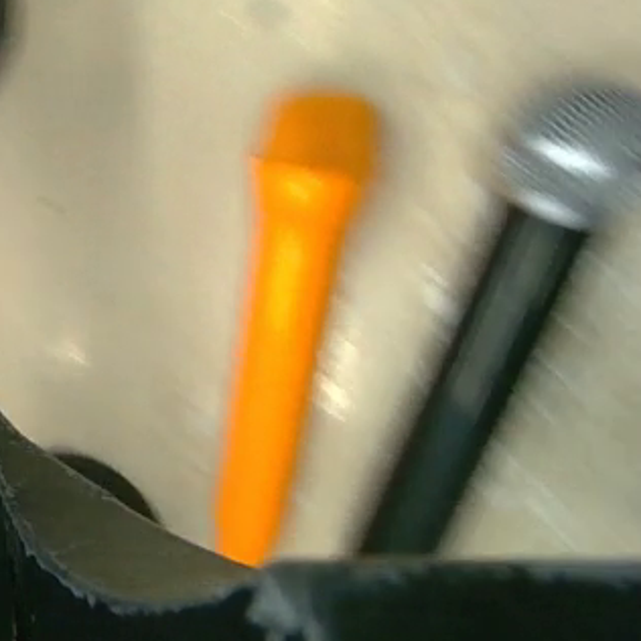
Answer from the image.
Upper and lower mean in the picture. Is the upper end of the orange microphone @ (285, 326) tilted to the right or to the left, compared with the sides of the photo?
right

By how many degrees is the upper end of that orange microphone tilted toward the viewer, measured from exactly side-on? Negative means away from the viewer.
25

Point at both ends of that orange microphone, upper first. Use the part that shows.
(325, 91) and (242, 562)

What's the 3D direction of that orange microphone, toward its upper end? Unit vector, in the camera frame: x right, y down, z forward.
[0.17, -0.90, -0.39]

